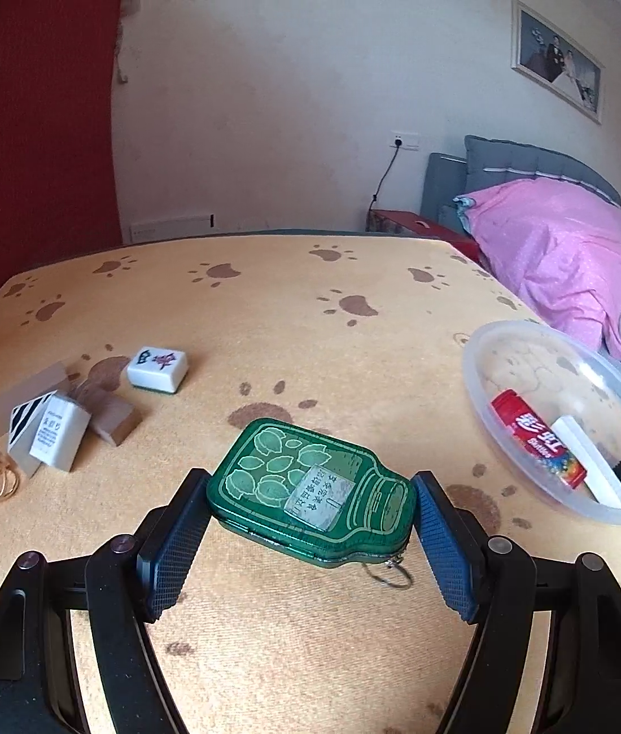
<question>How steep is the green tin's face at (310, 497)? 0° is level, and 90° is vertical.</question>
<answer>2 degrees</answer>
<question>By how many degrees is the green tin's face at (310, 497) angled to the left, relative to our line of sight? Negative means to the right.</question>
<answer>-4</answer>
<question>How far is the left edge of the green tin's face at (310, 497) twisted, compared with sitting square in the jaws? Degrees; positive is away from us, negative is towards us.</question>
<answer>-3</answer>
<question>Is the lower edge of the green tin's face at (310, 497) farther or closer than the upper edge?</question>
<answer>Closer</answer>
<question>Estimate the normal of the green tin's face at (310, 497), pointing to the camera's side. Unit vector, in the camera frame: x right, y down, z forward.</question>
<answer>(0.06, -0.74, -0.67)</answer>
